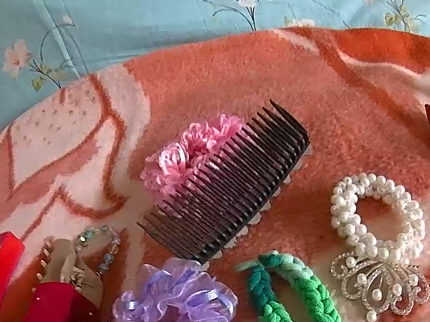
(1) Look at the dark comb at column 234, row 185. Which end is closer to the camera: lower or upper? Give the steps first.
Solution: Ends: upper column 295, row 118; lower column 174, row 255
Axis, lower to upper (right, down, forward): x=0.61, y=-0.67, z=0.43
Result: the lower end
